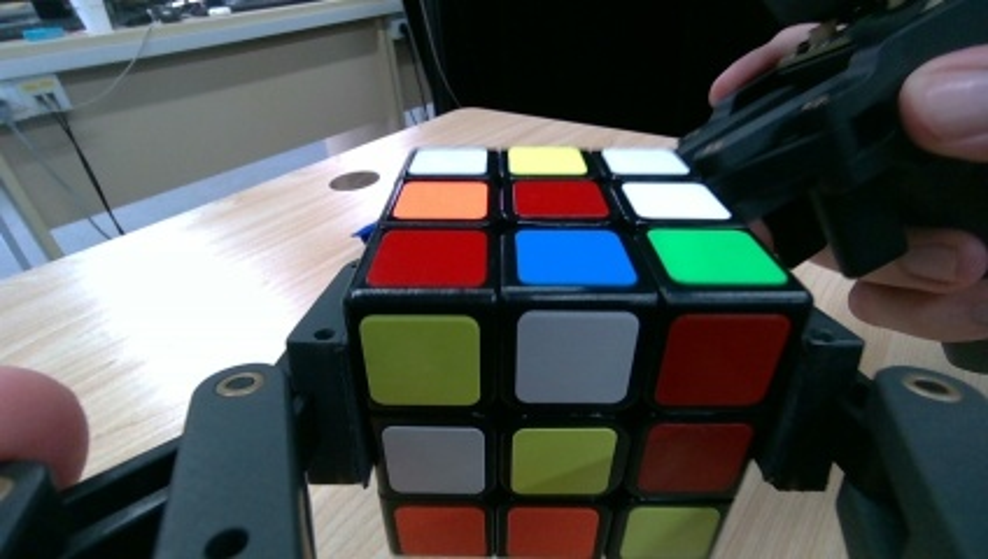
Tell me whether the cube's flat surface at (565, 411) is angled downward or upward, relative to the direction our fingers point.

Down

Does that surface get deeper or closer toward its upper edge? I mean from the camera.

Closer

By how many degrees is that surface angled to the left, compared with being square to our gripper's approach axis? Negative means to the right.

0

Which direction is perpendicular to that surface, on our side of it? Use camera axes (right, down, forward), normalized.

(0.00, 0.45, -0.89)

